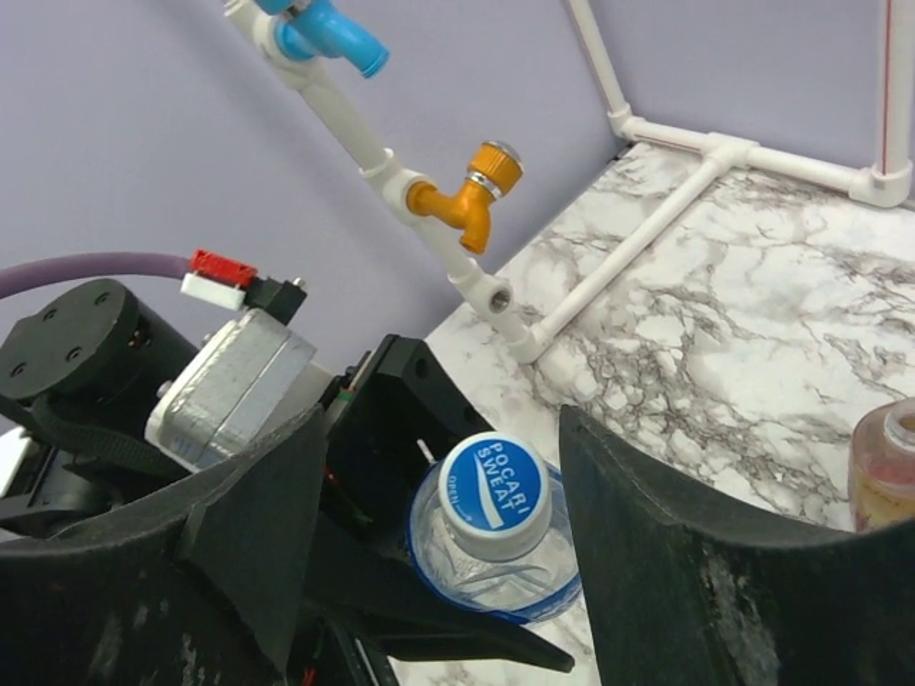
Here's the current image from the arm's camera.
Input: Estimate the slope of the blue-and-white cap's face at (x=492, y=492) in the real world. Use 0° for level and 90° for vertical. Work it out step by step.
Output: Normal (right, down, forward): x=-0.16, y=-0.49, z=-0.86
Up: x=-0.49, y=-0.54, z=-0.68
Result: 22°.
